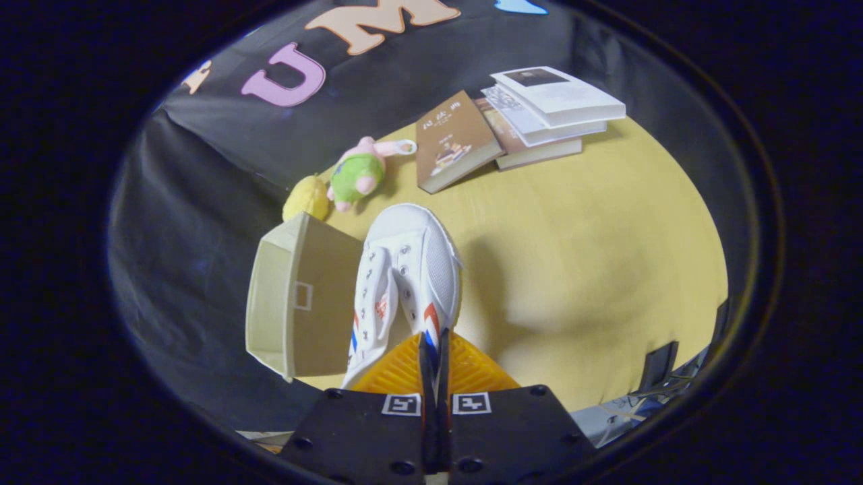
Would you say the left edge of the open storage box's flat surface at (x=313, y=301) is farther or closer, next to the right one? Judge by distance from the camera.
Closer.
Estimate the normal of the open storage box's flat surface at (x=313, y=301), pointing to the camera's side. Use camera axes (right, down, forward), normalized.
x=0.89, y=-0.21, z=-0.41
